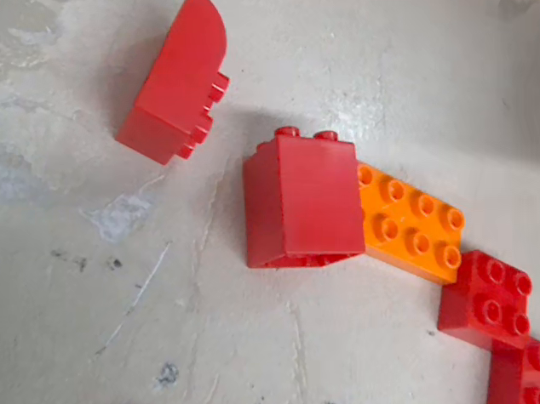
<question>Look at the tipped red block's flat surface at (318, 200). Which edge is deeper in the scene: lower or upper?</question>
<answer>The upper edge</answer>
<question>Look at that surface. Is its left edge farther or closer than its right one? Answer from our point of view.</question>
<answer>Closer</answer>
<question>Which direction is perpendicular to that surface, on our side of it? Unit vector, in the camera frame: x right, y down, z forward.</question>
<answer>x=0.41, y=-0.24, z=-0.88</answer>
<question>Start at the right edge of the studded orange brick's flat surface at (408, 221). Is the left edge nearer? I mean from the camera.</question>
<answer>Yes</answer>
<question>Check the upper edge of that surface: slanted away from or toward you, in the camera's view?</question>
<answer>Away</answer>
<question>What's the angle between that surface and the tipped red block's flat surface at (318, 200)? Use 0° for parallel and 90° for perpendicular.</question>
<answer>1°</answer>
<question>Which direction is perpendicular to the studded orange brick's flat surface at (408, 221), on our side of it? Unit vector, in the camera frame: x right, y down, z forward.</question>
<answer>x=0.42, y=-0.25, z=-0.87</answer>
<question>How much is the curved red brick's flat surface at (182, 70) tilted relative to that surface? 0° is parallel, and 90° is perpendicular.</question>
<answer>2°</answer>
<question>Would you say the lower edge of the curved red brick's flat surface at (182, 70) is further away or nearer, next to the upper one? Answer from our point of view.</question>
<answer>Nearer</answer>
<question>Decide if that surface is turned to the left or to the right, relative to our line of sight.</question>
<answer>Right</answer>
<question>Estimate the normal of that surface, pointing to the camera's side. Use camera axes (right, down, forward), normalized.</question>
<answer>x=0.41, y=-0.22, z=-0.88</answer>
